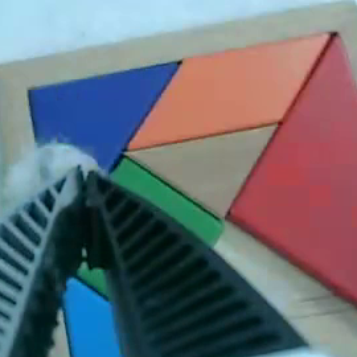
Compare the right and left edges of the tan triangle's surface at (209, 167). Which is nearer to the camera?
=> the left edge
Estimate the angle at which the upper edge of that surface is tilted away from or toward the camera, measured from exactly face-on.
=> 1° away from the camera
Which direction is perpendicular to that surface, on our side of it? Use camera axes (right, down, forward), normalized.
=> [0.18, 0.00, -0.98]
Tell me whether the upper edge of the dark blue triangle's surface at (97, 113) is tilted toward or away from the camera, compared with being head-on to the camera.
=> away from the camera
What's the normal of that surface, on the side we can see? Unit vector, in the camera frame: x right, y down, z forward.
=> [0.12, -0.09, -0.99]
